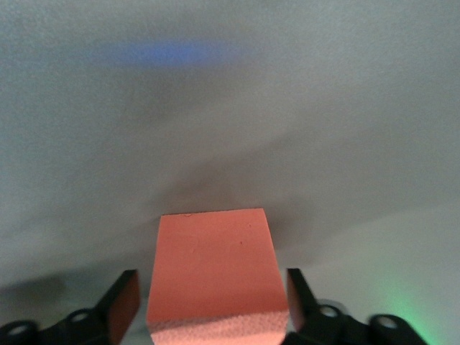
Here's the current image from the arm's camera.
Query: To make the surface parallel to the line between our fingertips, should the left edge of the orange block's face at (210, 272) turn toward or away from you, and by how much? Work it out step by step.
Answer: Normal (right, down, forward): x=0.00, y=-0.84, z=-0.54
Line between the fingertips: x=1.00, y=-0.01, z=0.00
Result: turn it 1° away from me
